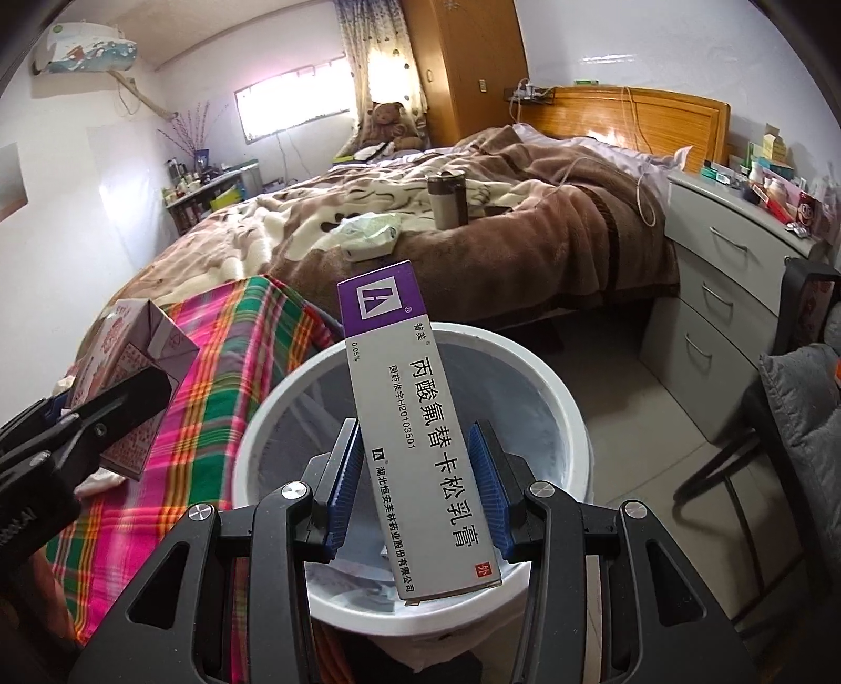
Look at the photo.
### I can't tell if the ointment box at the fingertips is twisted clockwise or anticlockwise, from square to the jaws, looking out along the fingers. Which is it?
Anticlockwise.

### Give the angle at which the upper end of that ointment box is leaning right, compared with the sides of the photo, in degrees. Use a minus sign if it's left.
-14

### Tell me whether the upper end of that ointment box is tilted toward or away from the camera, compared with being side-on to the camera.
Away.

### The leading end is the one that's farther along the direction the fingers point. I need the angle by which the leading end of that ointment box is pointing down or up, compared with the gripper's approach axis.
46 degrees up.

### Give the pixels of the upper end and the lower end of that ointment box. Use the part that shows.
column 372, row 268 and column 454, row 598

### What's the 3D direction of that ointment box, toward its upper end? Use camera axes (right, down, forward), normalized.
(-0.24, -0.84, 0.49)

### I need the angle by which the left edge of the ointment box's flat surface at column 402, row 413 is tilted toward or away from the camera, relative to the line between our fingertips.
10 degrees away.

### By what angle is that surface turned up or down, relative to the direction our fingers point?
41 degrees up.

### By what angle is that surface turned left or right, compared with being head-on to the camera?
12 degrees left.

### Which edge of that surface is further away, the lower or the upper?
Upper.

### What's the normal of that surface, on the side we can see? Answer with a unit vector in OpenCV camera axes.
(-0.16, -0.46, -0.88)

